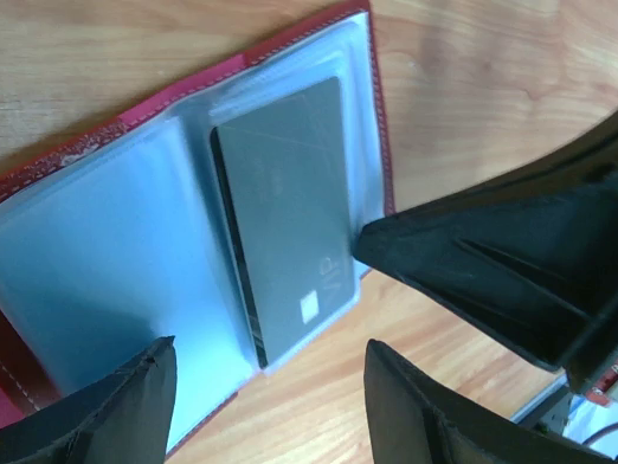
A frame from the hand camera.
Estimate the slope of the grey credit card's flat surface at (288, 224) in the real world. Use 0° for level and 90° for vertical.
3°
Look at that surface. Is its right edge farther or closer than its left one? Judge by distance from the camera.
farther
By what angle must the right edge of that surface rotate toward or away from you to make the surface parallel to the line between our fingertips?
turn it toward me by 44°
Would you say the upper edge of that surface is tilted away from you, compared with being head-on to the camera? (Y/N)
N
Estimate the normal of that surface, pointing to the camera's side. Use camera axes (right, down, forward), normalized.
[0.74, 0.22, -0.63]
